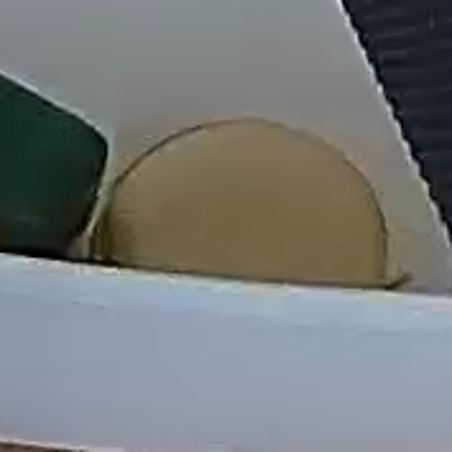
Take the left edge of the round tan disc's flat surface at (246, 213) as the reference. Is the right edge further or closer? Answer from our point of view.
Further.
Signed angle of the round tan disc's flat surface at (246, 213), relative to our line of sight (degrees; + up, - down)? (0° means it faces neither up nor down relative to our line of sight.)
29
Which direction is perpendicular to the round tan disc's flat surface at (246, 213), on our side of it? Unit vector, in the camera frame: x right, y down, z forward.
[0.18, -0.47, -0.86]
